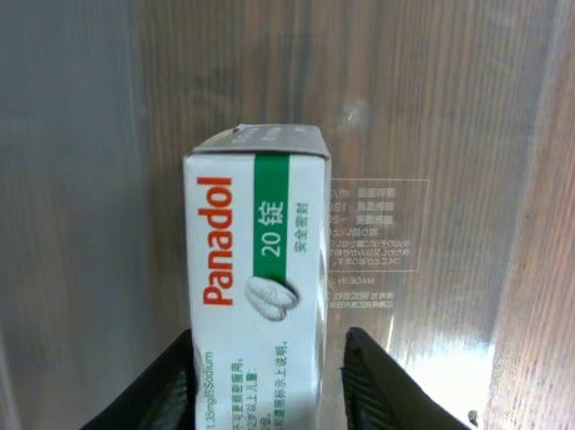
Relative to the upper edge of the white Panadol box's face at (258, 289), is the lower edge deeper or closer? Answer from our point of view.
Deeper

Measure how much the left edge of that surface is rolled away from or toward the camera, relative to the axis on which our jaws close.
Toward by 1°

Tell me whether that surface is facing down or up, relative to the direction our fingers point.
Up

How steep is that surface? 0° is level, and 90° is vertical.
3°

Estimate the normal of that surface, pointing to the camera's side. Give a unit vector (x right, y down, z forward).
(0.04, 0.26, -0.97)

